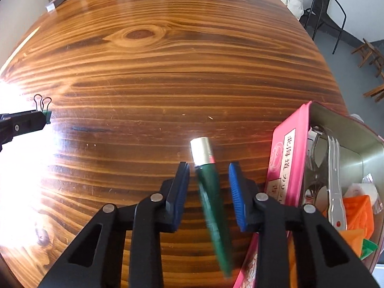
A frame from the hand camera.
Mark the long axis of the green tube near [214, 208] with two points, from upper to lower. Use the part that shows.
[198, 137] and [230, 276]

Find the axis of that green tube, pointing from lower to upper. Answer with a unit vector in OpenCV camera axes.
(-0.17, -0.94, 0.30)

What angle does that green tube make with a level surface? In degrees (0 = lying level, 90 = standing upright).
2 degrees.

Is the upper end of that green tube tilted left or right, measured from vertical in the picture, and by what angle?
Left by 13 degrees.

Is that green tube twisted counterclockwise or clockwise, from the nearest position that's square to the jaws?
Counterclockwise.

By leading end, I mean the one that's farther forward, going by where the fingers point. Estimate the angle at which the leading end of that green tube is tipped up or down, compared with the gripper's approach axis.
Up by 52 degrees.

